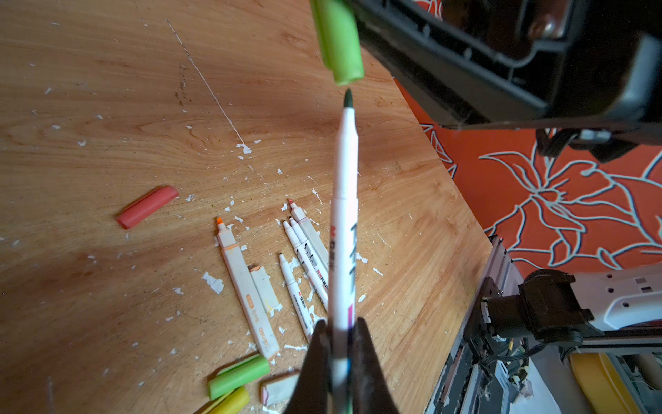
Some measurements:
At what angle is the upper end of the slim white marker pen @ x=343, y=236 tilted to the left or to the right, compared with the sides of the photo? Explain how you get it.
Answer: Ends: upper x=346, y=88; lower x=340, y=413
Result: right by 1°
